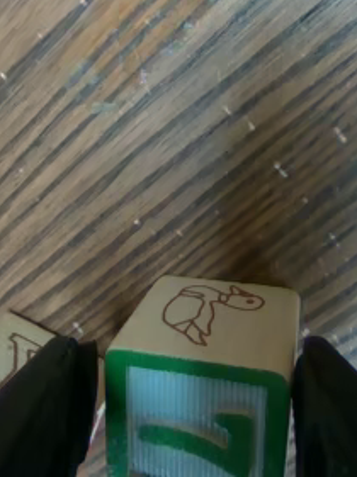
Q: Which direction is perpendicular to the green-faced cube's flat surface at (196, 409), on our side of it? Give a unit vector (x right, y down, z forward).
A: x=-0.22, y=0.27, z=-0.94
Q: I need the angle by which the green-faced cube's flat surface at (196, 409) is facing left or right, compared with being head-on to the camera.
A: 13° left
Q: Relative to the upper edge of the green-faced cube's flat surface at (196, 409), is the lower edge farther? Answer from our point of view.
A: Yep
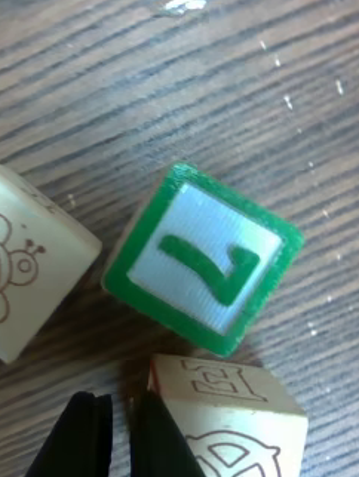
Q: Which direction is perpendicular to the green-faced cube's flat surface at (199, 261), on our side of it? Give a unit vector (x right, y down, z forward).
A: x=0.12, y=0.06, z=-0.99
